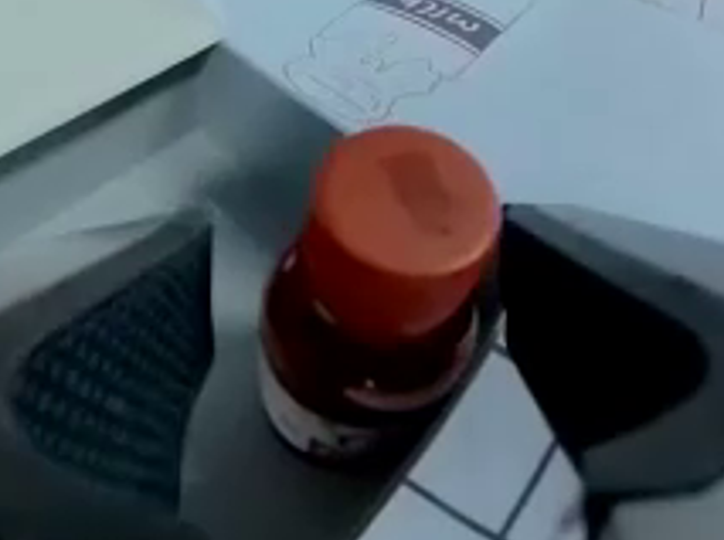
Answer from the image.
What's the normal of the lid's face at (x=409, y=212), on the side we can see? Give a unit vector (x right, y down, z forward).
(0.04, -0.39, -0.92)
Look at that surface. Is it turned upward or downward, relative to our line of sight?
Up
